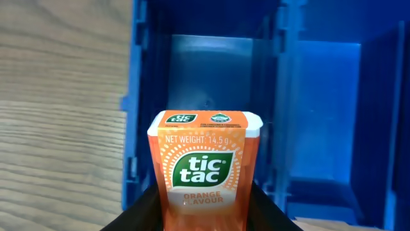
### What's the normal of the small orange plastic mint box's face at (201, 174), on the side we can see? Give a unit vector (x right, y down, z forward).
(-0.01, 0.32, -0.95)

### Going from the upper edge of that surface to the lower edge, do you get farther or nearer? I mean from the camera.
farther

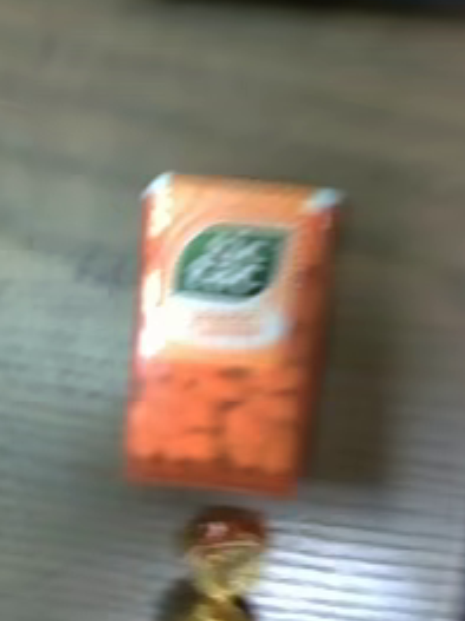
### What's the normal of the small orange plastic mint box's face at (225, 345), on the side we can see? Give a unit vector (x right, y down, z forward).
(0.02, 0.04, -1.00)

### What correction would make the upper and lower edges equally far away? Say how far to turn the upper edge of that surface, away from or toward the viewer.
turn it away from the viewer by 5°

